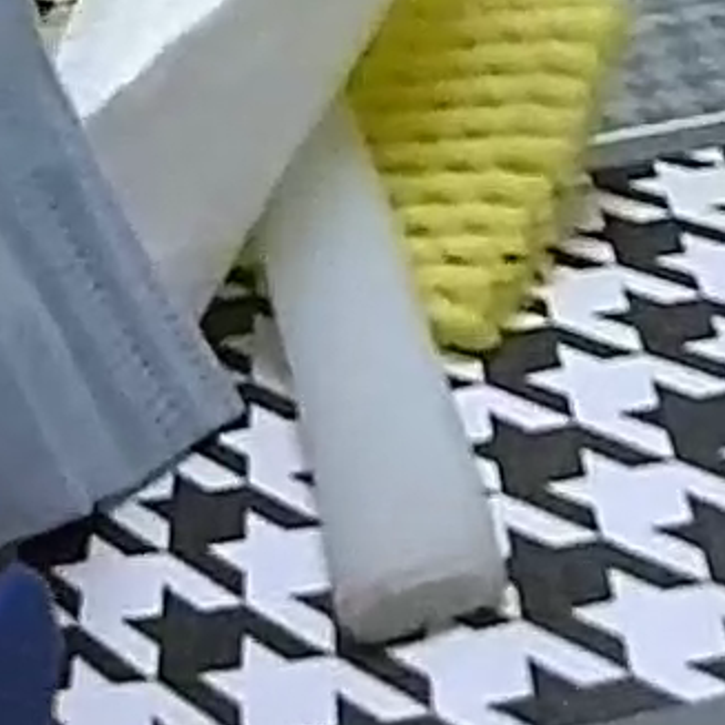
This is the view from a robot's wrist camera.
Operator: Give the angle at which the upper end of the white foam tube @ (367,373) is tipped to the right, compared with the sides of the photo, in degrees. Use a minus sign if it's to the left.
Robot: -14
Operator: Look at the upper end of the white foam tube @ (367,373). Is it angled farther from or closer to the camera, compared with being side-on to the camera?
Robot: farther
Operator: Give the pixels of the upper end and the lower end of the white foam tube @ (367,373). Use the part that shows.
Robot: (305,113) and (436,631)
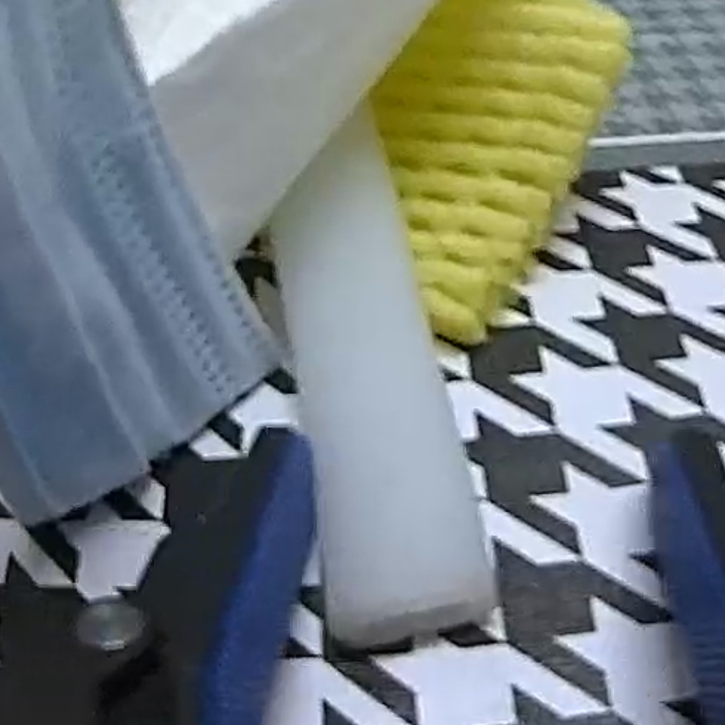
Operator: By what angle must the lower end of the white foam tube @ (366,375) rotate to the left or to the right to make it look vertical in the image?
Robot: turn it 12° left
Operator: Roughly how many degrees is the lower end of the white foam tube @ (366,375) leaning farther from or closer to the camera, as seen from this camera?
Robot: 30° closer
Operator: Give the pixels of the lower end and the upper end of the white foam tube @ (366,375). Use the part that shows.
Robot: (427,635) and (314,113)
